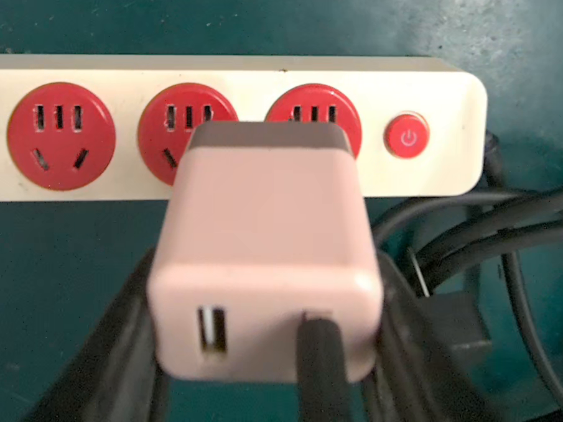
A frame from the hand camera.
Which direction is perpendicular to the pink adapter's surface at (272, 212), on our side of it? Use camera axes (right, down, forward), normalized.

x=0.03, y=-0.68, z=-0.73

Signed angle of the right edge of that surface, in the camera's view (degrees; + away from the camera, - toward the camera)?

1

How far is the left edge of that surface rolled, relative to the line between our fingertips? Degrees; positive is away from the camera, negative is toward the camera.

-1

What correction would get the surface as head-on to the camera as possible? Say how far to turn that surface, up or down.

turn it down by 43°

